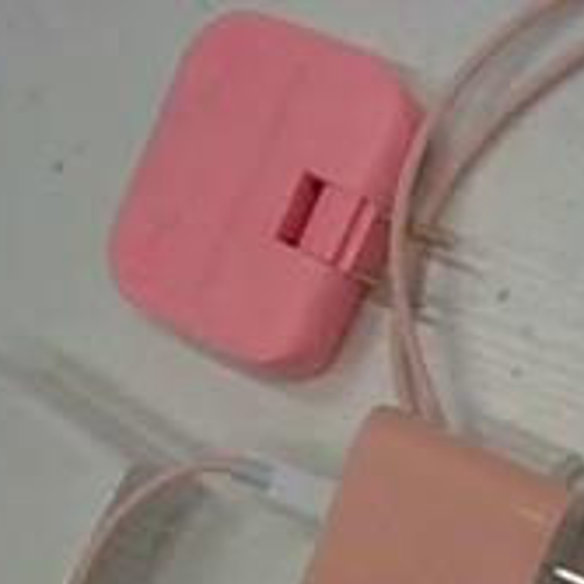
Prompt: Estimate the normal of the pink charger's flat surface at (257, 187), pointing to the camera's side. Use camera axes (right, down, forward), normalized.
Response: x=-0.45, y=-0.30, z=-0.84

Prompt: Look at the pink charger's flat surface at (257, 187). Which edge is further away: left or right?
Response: The left edge

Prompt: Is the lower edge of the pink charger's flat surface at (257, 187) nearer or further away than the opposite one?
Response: Nearer

